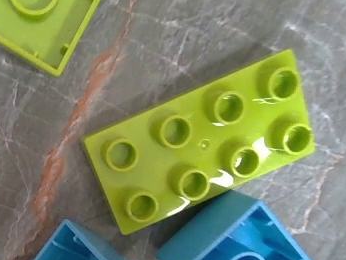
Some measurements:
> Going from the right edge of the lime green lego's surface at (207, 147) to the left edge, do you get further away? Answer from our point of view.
no
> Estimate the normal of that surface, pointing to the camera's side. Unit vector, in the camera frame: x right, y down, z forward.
(0.34, 0.03, -0.94)
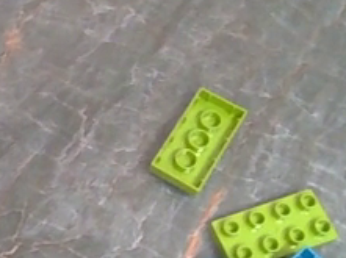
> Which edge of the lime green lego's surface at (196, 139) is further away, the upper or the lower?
upper
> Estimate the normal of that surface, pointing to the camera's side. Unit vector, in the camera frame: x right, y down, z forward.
(0.18, -0.46, -0.87)
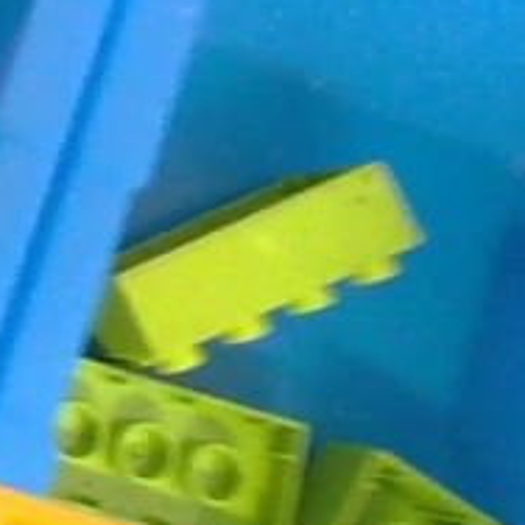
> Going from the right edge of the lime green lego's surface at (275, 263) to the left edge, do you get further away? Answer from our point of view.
no
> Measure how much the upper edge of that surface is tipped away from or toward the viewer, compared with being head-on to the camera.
7° away
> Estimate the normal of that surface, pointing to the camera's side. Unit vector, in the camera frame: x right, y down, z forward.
(0.50, -0.10, -0.86)
